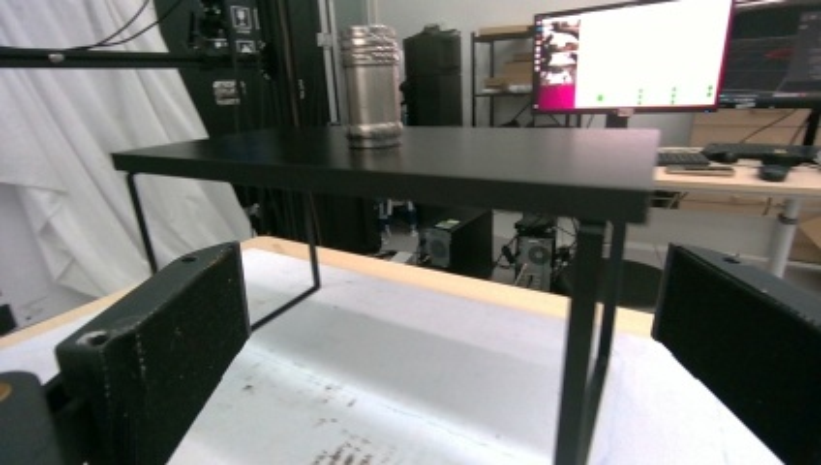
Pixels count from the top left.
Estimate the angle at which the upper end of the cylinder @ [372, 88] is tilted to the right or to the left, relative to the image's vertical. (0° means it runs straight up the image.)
left by 3 degrees
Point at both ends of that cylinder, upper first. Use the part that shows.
[369, 25] and [375, 147]
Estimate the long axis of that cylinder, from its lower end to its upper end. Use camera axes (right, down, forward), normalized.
[-0.03, -0.95, -0.30]
